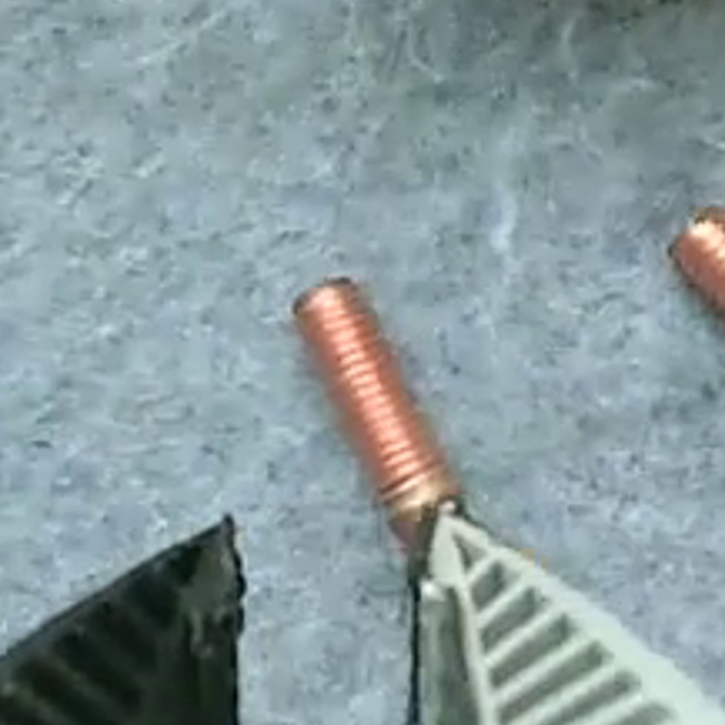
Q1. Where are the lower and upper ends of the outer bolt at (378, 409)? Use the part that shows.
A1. (440, 534) and (317, 285)

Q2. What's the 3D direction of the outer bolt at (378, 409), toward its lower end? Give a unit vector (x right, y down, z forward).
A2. [0.44, 0.88, -0.16]

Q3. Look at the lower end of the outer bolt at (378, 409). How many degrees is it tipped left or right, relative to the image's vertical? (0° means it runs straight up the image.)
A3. right by 26°

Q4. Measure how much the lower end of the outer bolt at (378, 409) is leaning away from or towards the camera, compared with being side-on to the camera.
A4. towards the camera by 8°

